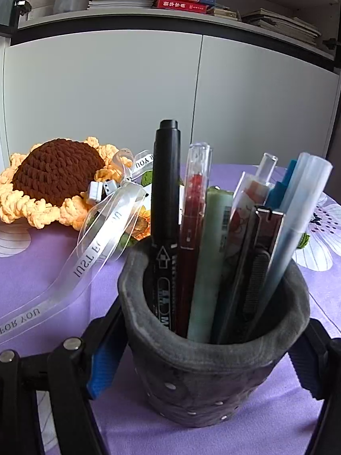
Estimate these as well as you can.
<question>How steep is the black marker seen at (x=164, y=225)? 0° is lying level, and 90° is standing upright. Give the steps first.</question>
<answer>Ends: upper (x=169, y=119); lower (x=165, y=330)
Axis, lower to upper (right, down, forward): (0.02, -0.99, -0.17)
Up: (0.03, -0.84, -0.55)
Result: 66 degrees</answer>
